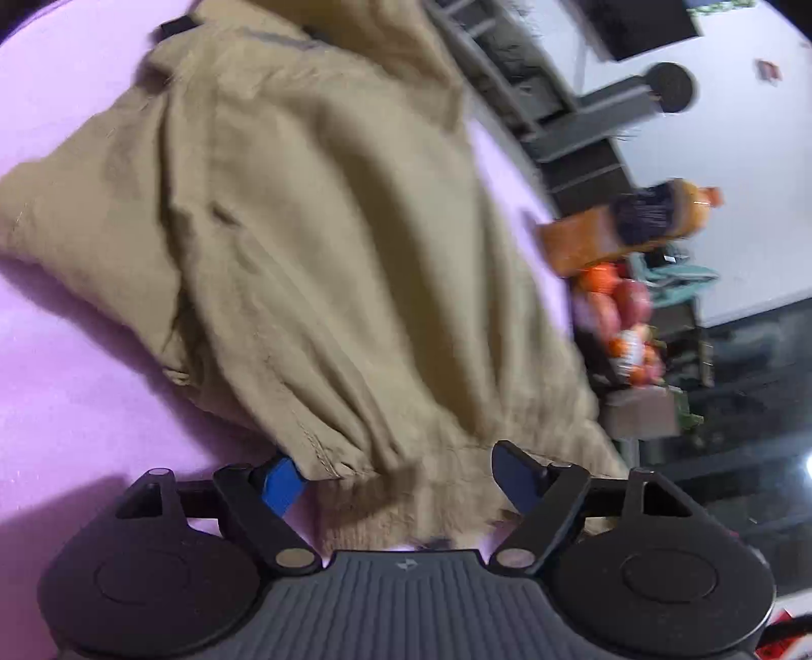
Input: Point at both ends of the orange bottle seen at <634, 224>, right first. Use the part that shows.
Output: <721, 194> and <546, 258>
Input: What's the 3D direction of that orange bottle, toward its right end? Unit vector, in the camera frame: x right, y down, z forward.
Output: [0.74, -0.29, -0.61]
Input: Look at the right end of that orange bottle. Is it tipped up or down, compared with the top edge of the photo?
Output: Up
